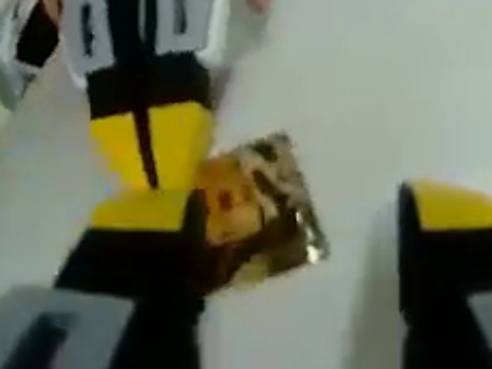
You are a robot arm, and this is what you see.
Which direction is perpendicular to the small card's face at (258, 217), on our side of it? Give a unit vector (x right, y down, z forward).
[-0.37, -0.48, -0.80]
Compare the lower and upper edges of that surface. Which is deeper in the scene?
the upper edge
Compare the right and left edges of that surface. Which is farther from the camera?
the left edge
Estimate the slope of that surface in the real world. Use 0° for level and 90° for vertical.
0°
